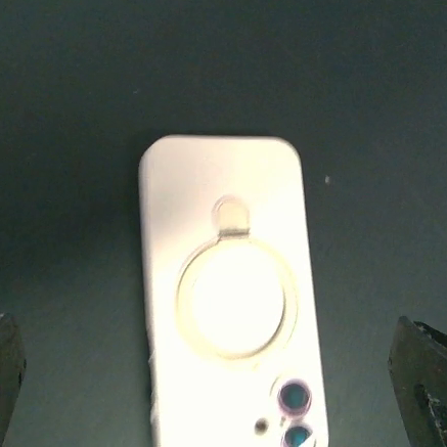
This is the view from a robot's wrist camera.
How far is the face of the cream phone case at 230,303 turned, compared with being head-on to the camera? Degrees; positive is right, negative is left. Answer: 20
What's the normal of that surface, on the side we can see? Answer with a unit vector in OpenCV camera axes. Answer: [0.33, -0.11, -0.94]
